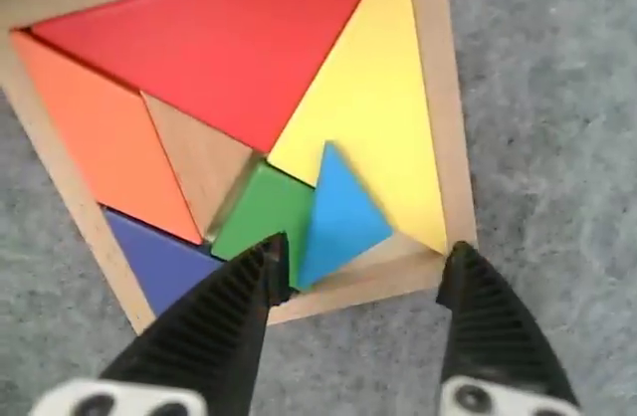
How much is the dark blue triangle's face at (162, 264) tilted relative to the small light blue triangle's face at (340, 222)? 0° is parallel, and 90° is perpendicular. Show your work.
Normal (right, down, forward): (0.09, 0.47, -0.88)
Other normal: (0.07, 0.46, -0.88)
Result: 1°
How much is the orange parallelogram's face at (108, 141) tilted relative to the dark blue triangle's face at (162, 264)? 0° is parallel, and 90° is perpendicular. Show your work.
Normal (right, down, forward): (0.09, 0.47, -0.88)
Other normal: (0.09, 0.47, -0.88)
Result: 0°
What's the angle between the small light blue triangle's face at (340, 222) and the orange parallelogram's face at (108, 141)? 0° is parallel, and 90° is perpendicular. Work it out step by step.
Normal (right, down, forward): (0.07, 0.46, -0.88)
Other normal: (0.09, 0.47, -0.88)
Result: 1°
